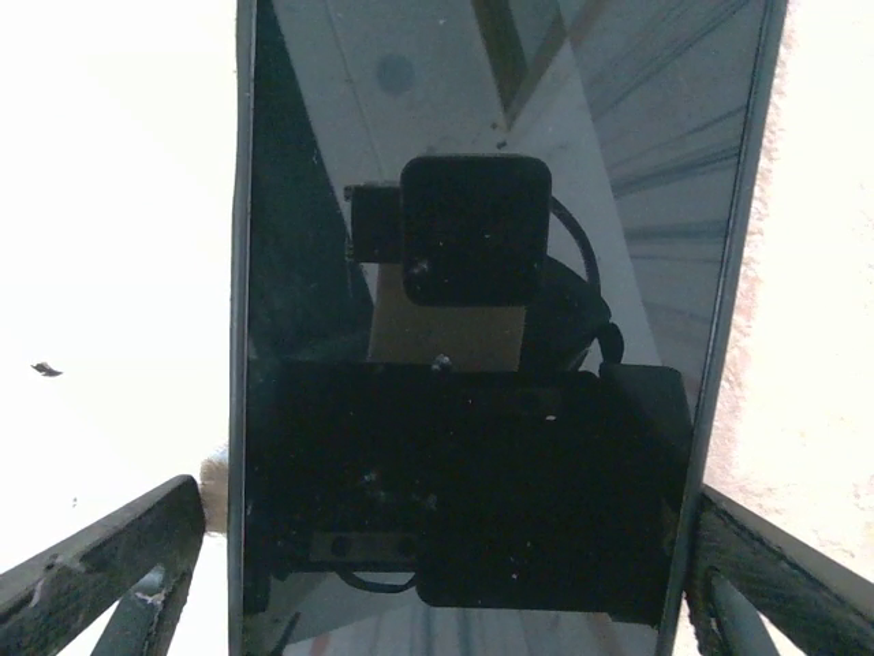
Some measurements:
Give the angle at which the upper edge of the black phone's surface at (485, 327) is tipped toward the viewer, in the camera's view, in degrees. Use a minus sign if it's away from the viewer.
7
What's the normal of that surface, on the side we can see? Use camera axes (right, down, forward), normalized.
x=-0.01, y=0.12, z=-0.99
